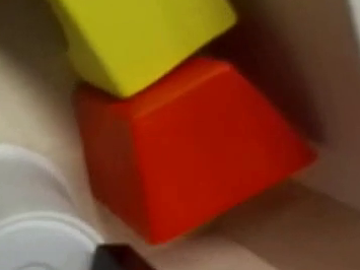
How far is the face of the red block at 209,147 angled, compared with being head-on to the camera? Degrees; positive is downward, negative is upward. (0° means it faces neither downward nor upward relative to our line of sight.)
18

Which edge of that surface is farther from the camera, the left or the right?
The right edge.

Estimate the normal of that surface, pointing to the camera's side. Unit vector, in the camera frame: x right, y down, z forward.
(0.43, 0.26, -0.87)

